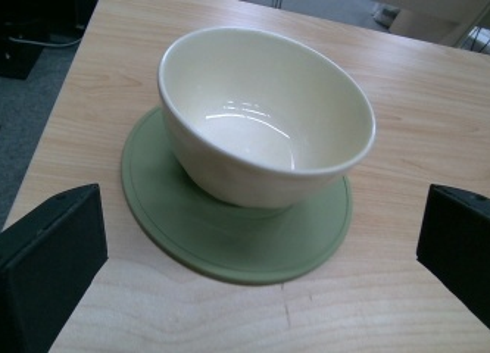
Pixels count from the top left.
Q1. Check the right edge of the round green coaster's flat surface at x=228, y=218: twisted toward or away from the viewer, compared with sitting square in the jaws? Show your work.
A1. Normal (right, down, forward): [0.26, -0.59, -0.77]
Line between the fingertips: [1.00, 0.01, 0.04]
Result: Away from the viewer.

